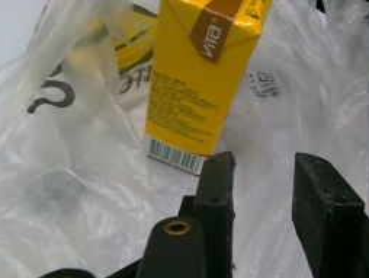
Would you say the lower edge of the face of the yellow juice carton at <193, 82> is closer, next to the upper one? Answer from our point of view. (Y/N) N
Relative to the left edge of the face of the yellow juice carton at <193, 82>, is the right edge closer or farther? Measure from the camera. closer
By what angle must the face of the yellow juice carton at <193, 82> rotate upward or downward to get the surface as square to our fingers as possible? turn it up by 35°
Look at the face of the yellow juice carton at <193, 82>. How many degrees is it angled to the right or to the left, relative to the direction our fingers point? left by 17°
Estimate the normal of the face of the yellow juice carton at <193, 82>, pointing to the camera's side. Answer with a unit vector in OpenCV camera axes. x=-0.34, y=0.70, z=-0.63
